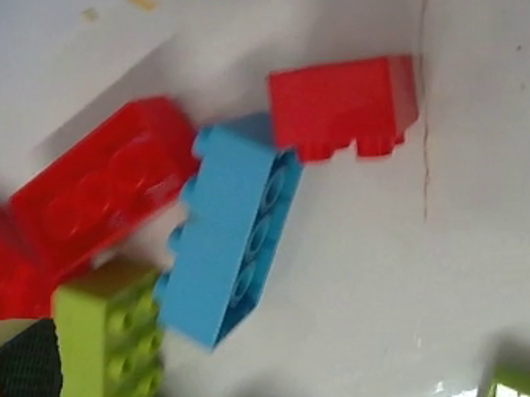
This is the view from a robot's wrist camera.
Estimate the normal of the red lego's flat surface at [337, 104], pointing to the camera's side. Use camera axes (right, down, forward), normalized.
(-0.38, 0.26, -0.89)
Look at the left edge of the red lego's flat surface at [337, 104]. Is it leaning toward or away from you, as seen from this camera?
Away
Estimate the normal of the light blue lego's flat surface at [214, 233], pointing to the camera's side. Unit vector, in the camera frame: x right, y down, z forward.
(-0.39, 0.25, -0.89)
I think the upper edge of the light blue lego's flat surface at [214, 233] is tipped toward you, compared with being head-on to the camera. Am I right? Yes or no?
Yes
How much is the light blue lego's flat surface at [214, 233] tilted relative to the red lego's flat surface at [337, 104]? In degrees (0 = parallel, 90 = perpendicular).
1°
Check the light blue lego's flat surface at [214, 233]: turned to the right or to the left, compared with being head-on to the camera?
Left
